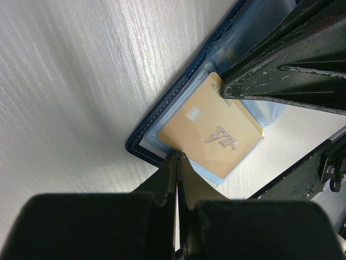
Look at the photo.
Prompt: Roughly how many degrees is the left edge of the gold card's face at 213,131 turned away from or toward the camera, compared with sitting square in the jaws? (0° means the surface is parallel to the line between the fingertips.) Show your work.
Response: Normal (right, down, forward): (0.32, 0.44, -0.84)
Line between the fingertips: (1.00, 0.00, -0.03)
Result: toward by 20°

